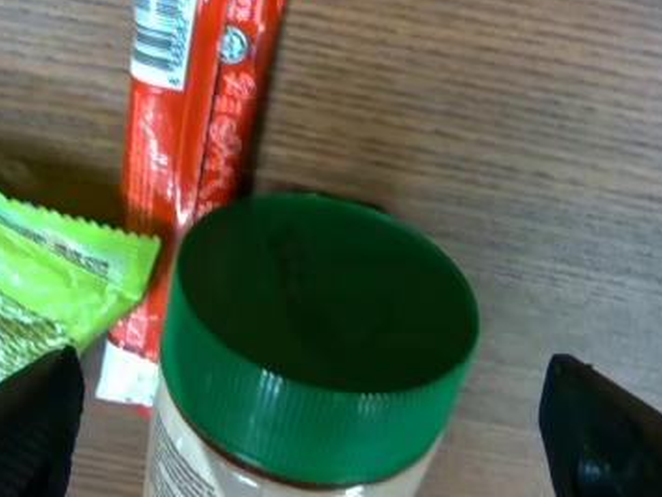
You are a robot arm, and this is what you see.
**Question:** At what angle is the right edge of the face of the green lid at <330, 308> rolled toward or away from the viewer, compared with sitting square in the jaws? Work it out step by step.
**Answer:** Normal (right, down, forward): x=0.19, y=-0.78, z=-0.60
Line between the fingertips: x=1.00, y=0.00, z=0.03
Result: 10 degrees away from the viewer.

